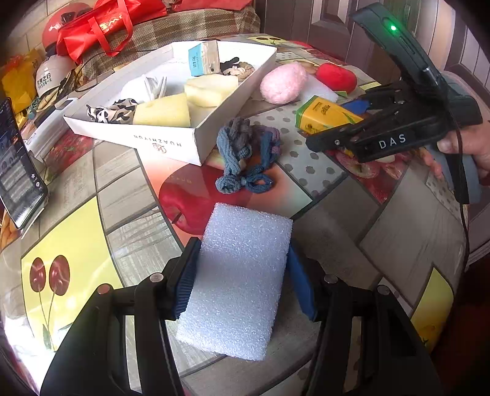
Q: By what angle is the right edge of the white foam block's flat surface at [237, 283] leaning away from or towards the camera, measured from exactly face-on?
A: 2° towards the camera
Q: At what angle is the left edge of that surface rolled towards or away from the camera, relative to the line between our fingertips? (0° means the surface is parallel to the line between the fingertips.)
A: 2° away from the camera
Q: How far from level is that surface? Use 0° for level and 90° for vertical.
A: 3°
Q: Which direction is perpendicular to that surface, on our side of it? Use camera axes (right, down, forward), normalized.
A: x=0.00, y=-0.48, z=-0.88
